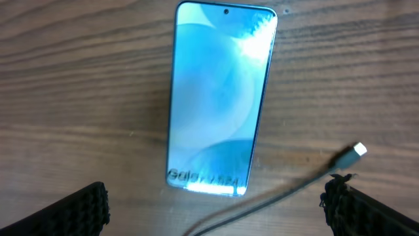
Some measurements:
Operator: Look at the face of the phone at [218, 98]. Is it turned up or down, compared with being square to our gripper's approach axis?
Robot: up
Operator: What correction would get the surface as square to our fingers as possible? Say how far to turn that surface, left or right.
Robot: turn it 4° right
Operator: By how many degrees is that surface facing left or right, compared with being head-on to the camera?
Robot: 1° left
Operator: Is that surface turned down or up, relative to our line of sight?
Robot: down
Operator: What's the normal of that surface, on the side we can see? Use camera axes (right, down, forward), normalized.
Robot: x=-0.06, y=0.28, z=-0.96
